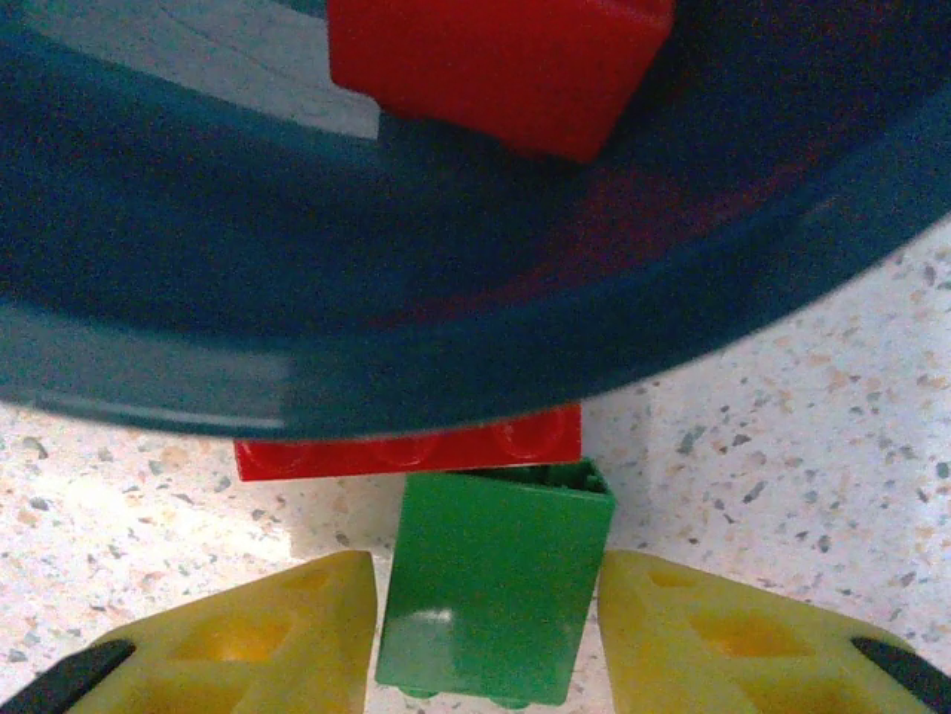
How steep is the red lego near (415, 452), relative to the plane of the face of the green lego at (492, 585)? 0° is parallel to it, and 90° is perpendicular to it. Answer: 4°
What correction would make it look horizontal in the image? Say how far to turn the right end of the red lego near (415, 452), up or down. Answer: Turn it 5° down
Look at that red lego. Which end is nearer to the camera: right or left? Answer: The right end
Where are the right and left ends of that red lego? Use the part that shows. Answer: (583, 439) and (235, 466)
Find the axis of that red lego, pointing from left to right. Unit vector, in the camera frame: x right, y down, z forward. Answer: [0.99, -0.09, -0.07]
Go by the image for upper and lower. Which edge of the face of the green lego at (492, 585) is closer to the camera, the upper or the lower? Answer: The upper edge
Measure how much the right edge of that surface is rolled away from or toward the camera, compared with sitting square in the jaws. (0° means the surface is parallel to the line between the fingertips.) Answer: 1° away from the camera
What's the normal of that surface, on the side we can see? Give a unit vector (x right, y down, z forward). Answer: [0.01, 0.22, -0.97]
